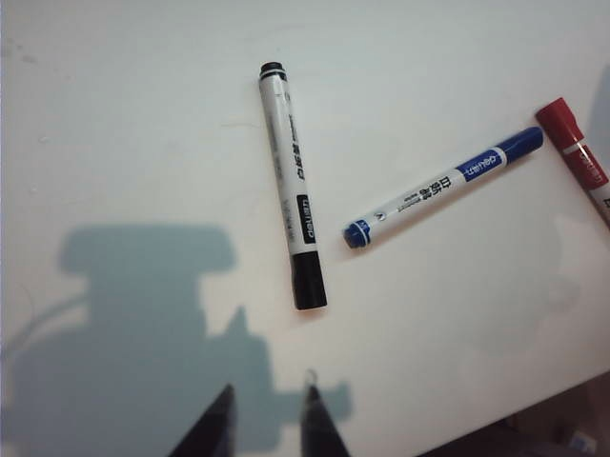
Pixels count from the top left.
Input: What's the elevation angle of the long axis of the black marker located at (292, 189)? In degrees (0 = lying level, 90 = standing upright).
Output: 1°
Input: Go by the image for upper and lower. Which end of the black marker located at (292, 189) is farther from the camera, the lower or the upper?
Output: the upper end
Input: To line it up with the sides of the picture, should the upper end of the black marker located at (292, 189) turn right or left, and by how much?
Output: turn it right by 10°
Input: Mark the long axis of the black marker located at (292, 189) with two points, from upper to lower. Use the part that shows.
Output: (269, 62) and (313, 308)
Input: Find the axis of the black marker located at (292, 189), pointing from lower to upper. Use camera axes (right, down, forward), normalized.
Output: [-0.18, -0.97, 0.16]
